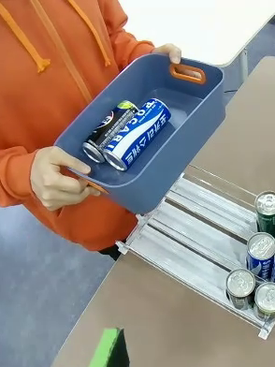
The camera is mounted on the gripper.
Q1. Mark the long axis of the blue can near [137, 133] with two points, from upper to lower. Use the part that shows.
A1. [165, 104] and [110, 164]

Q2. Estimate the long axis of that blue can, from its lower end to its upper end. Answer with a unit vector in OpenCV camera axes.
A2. (0.60, -0.74, 0.30)

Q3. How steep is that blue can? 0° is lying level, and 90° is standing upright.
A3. 1°

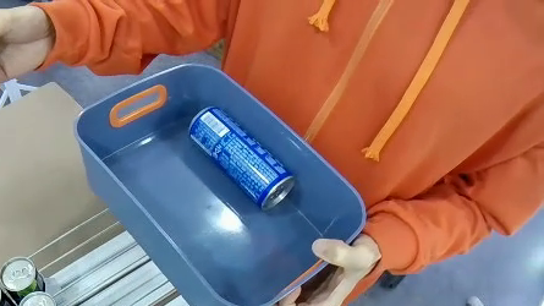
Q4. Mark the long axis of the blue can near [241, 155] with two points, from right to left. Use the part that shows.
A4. [283, 198] and [198, 113]

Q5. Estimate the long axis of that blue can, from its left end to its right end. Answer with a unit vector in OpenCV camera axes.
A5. (0.67, 0.66, -0.34)

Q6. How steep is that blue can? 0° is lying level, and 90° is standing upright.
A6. 2°

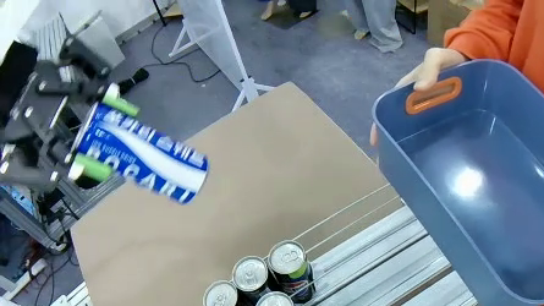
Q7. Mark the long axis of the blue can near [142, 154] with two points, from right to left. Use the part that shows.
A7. [201, 185] and [83, 124]

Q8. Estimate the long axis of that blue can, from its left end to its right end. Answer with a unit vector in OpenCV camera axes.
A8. (0.72, 0.48, 0.49)

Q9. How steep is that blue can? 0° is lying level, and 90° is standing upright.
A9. 58°

